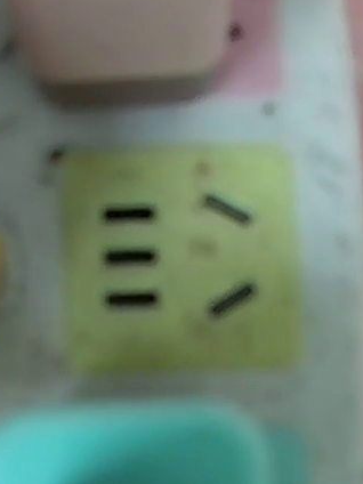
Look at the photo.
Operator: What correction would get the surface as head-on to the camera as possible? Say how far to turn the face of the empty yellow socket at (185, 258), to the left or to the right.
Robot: Turn it left by 2°.
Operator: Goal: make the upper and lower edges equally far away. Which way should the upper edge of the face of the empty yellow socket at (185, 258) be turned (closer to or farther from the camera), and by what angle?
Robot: Turn it closer to the camera by 11°.
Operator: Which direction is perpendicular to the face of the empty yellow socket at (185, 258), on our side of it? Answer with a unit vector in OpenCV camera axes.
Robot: [0.03, -0.20, -0.98]
